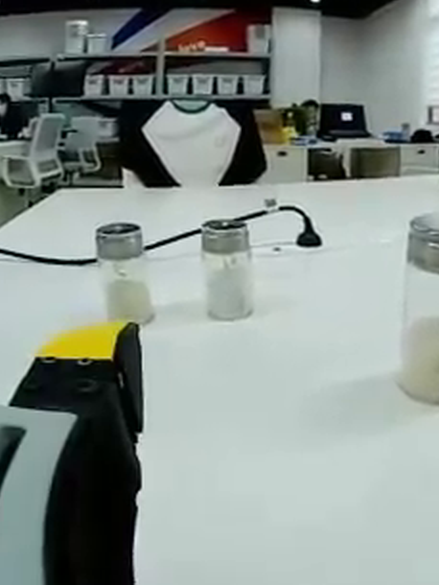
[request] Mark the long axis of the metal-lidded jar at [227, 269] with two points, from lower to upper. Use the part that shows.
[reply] [233, 318] and [222, 220]
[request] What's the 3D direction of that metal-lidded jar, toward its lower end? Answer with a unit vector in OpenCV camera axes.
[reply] (0.11, 0.92, 0.39)
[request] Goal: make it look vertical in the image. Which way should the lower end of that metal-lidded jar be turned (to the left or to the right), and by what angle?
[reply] turn it left by 7°
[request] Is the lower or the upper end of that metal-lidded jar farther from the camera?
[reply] lower
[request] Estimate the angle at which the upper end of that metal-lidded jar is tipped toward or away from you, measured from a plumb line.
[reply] away by 1°
